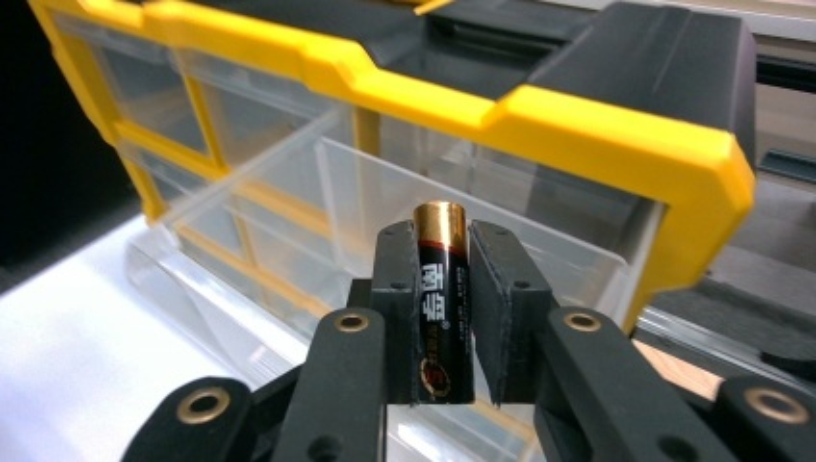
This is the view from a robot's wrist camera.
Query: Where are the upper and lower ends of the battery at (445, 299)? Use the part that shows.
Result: (441, 202) and (449, 403)
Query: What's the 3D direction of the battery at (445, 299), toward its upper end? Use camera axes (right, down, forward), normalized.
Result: (-0.01, -0.93, 0.37)
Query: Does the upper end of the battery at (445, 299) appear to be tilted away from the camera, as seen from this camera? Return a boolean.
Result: true
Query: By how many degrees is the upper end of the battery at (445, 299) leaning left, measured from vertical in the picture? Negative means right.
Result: 2
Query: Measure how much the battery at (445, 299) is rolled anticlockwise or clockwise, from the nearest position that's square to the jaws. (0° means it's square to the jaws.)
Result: anticlockwise by 1 deg
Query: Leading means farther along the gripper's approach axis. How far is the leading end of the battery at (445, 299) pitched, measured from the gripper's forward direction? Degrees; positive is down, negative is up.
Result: -50
